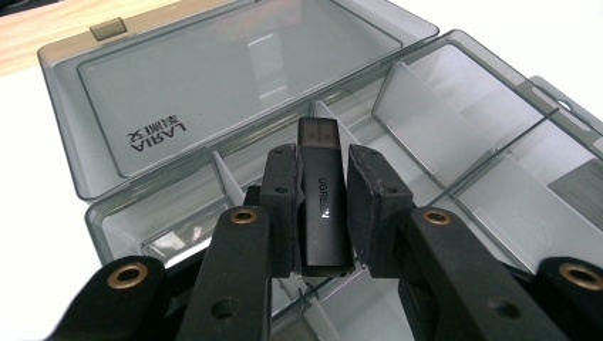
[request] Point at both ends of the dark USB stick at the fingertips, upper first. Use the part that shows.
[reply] (315, 117) and (329, 276)
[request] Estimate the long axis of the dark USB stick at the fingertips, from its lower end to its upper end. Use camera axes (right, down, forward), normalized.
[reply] (-0.03, -0.79, 0.61)
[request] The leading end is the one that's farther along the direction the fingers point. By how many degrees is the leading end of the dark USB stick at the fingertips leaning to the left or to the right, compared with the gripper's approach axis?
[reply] To the left by 2 degrees.
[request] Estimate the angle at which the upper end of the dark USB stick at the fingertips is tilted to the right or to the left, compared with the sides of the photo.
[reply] To the left by 5 degrees.
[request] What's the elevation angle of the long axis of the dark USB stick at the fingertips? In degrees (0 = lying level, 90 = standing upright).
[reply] 10 degrees.
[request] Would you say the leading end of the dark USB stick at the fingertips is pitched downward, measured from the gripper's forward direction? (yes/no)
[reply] No.
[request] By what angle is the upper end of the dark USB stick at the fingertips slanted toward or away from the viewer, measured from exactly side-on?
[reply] Away from the viewer by 35 degrees.
